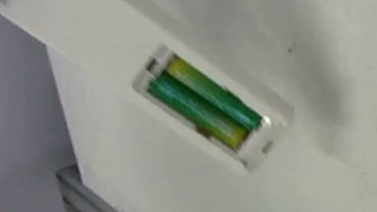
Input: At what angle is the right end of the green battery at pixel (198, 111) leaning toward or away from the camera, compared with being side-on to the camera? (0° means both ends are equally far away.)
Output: toward the camera by 7 deg
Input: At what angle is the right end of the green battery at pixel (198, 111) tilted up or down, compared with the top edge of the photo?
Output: down by 35 deg
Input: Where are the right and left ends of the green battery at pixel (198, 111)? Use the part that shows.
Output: (242, 142) and (152, 79)
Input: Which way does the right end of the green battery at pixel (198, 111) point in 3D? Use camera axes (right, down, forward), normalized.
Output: (0.79, 0.59, -0.13)
